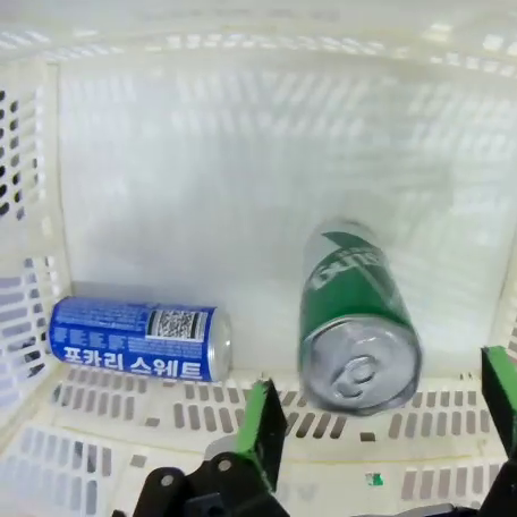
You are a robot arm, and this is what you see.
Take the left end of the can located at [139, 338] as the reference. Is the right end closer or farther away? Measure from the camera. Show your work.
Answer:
Ends: right [231, 347]; left [49, 325]
Axis, left to right (right, down, forward): (0.99, 0.06, -0.14)
Result: Closer.
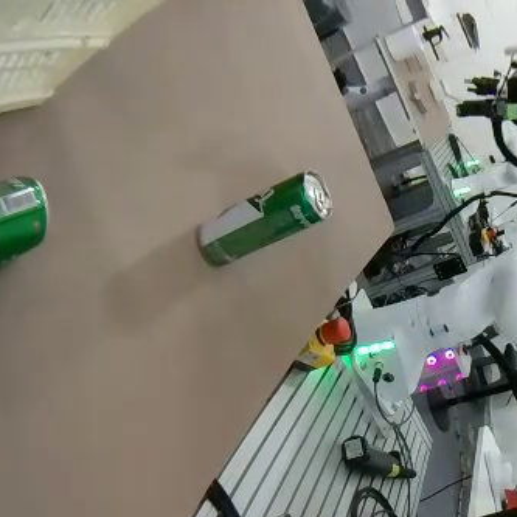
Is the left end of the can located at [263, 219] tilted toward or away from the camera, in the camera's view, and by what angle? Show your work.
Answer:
Ends: left [201, 252]; right [326, 189]
Axis, right to left (right, down, forward): (-0.78, 0.36, 0.52)
Result: 30° away from the camera.
